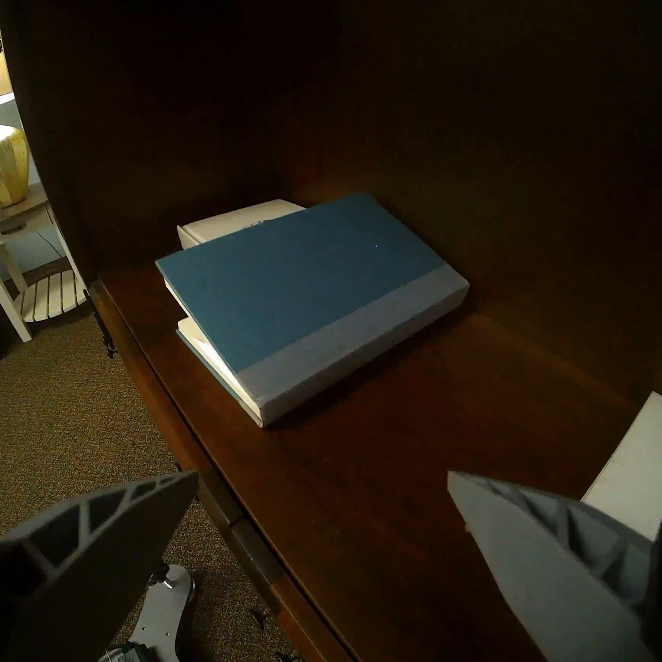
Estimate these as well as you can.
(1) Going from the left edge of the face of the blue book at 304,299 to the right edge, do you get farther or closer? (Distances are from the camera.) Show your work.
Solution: Normal (right, down, forward): [0.17, -0.62, -0.77]
Result: Farther
